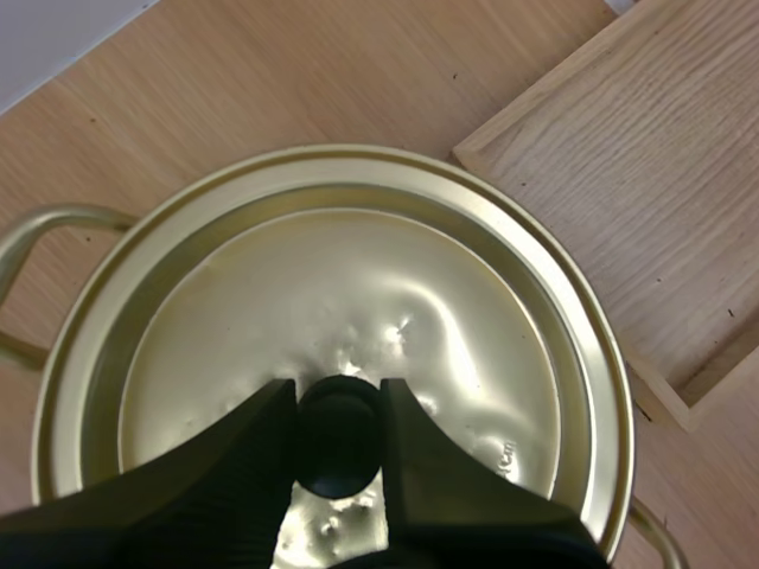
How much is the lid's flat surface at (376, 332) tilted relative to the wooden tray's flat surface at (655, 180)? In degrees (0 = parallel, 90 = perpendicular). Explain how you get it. Normal (right, down, forward): x=-0.01, y=-0.03, z=-1.00
Other normal: x=0.05, y=-0.06, z=-1.00
Result: 4°.
